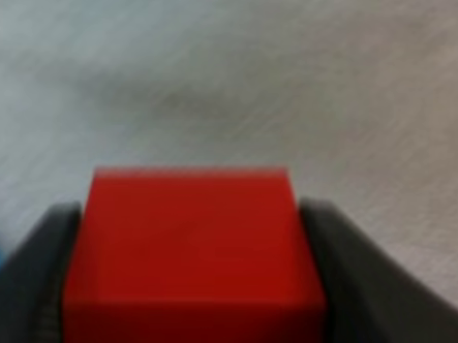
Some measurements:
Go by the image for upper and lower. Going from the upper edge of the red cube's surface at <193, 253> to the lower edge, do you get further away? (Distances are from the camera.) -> no
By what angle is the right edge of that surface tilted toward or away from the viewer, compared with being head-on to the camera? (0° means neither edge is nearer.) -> away from the viewer by 4°
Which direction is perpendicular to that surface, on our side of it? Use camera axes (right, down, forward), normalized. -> [0.08, -0.81, -0.58]
